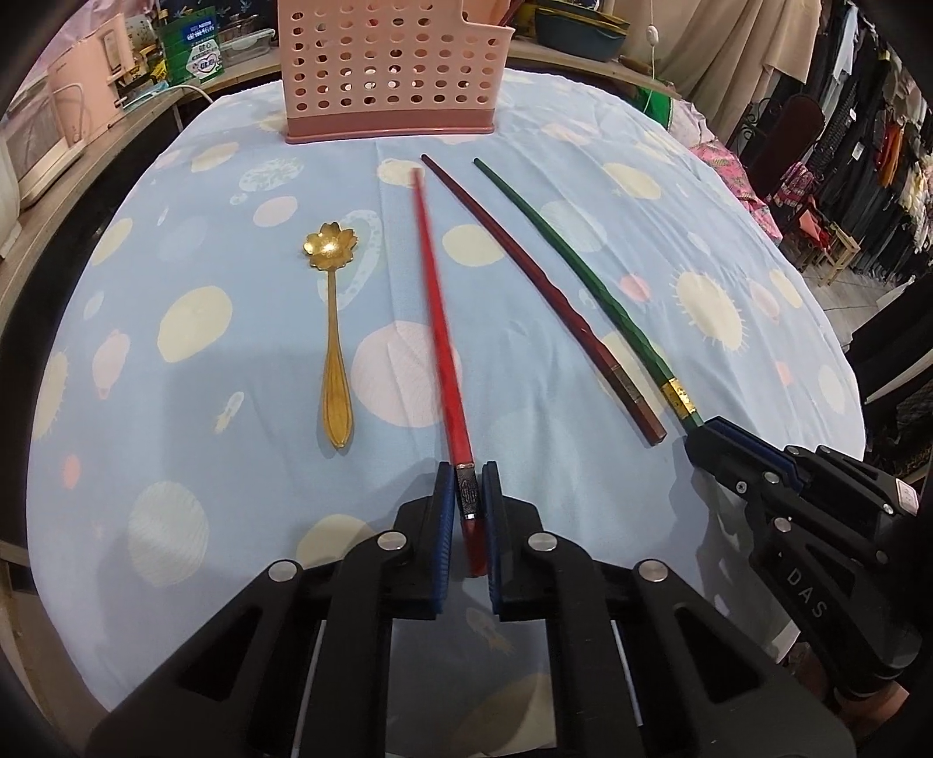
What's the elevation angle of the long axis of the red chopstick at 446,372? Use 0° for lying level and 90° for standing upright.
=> 1°.
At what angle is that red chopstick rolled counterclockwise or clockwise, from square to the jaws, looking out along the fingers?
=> 13° CCW.
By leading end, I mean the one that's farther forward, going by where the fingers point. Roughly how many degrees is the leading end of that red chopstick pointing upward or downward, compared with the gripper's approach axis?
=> 47° up.
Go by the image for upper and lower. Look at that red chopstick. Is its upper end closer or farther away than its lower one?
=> Farther away.
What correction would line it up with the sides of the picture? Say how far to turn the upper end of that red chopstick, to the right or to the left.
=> Turn it 9° right.
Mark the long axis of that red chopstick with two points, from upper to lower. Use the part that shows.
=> 415,169 and 483,575
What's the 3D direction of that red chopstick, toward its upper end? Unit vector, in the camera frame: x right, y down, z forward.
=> x=-0.17, y=-0.87, z=0.46
